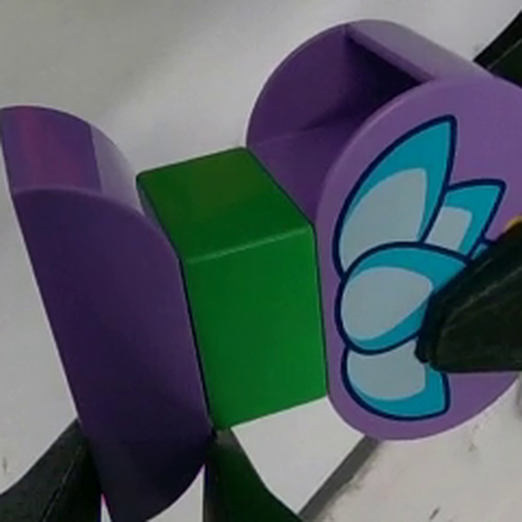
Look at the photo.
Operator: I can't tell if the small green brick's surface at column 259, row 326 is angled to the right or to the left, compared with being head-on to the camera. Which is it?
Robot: to the right
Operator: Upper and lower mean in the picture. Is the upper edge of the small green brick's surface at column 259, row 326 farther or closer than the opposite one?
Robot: closer
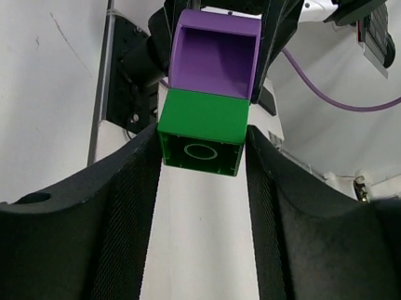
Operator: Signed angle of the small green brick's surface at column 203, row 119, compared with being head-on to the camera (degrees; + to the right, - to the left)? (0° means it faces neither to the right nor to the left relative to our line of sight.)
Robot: -2
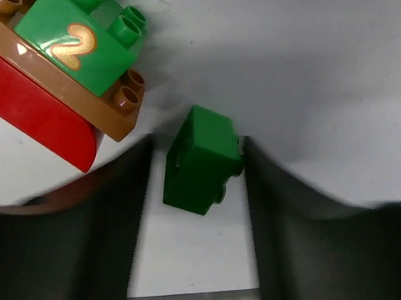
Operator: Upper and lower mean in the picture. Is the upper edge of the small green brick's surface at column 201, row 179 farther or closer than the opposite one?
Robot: closer
